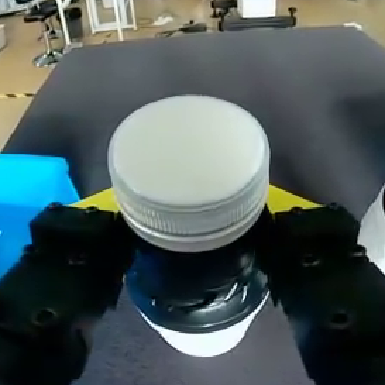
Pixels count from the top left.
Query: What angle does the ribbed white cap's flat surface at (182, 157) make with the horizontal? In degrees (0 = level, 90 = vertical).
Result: 10 degrees
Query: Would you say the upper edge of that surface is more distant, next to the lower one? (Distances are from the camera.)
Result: Yes
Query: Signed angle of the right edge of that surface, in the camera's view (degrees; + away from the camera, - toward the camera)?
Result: -4
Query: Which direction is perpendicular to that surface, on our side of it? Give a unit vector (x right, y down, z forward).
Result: x=-0.03, y=-0.46, z=-0.89
